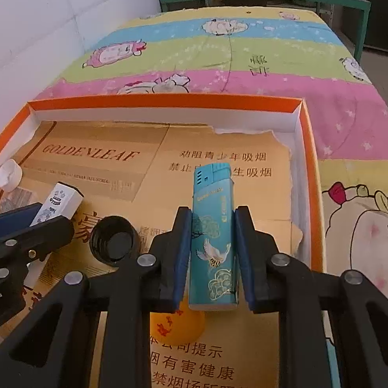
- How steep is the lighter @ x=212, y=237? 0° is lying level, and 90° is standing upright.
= 2 degrees
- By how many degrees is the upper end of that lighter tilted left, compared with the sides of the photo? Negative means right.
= -1
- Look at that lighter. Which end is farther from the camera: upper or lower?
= The upper end
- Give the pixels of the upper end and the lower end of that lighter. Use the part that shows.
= x=213, y=162 and x=211, y=310
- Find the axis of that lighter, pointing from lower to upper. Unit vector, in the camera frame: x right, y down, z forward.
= [0.06, -0.85, 0.53]
